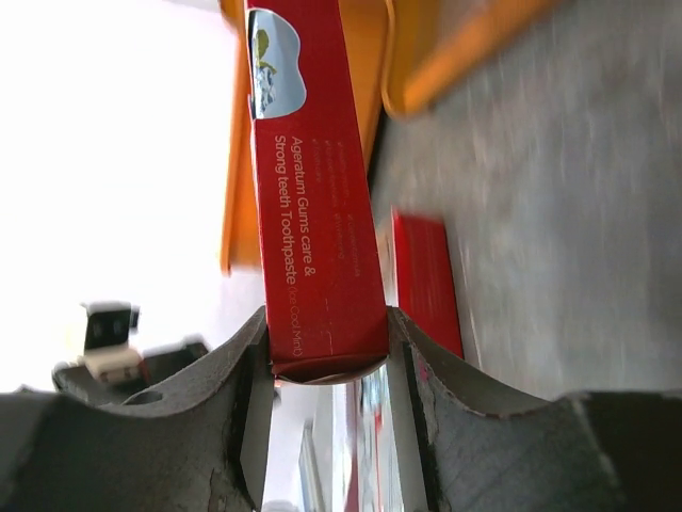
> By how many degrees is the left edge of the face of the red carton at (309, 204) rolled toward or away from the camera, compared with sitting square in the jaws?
Toward the camera by 9 degrees.
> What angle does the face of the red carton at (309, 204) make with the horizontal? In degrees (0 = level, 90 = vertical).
86 degrees.
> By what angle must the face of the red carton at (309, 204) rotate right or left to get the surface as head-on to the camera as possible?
Turn it left by 6 degrees.
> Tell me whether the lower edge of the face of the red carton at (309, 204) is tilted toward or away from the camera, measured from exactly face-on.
Toward the camera.
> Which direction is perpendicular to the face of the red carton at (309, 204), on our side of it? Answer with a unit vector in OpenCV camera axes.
(0.16, -0.34, -0.93)
